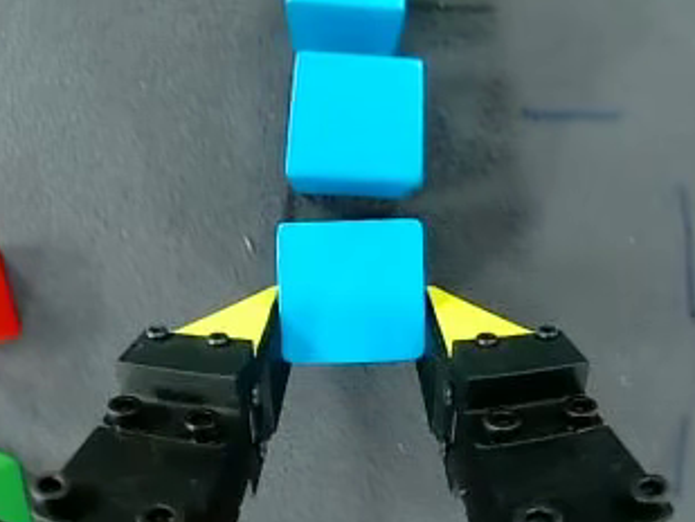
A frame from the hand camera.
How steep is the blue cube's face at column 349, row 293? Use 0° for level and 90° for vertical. 4°.
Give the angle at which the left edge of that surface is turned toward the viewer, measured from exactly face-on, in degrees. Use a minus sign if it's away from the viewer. -1
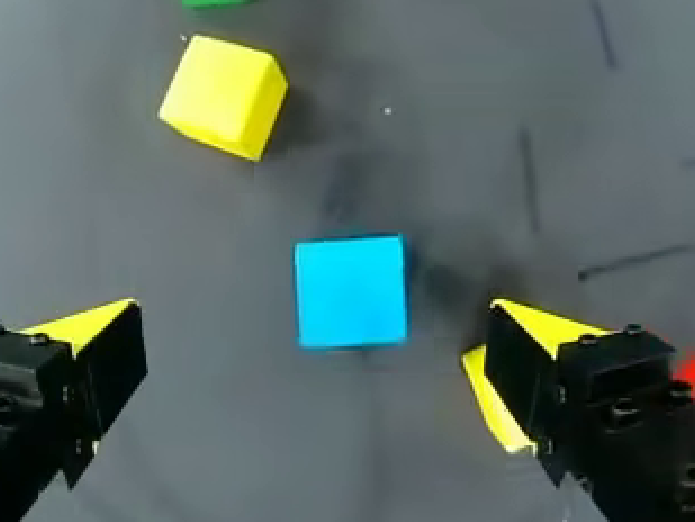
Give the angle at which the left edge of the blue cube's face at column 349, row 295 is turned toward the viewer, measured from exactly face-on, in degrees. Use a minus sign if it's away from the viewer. -3
